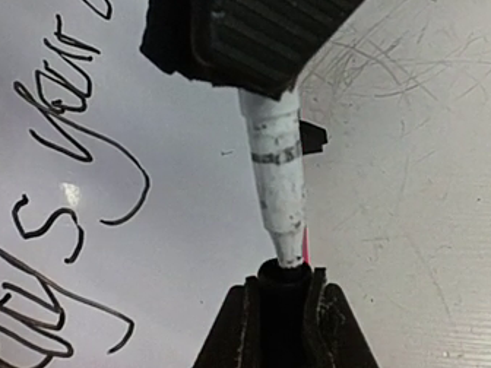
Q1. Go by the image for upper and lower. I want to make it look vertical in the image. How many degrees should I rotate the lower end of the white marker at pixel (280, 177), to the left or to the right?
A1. turn it 8 deg left

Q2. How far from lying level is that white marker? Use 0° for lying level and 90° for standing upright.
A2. 58 deg

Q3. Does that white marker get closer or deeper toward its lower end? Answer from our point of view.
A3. deeper

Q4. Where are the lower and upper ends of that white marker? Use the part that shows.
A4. (292, 267) and (268, 87)

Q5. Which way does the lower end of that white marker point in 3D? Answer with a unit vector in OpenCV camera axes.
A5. [0.14, 0.85, 0.51]

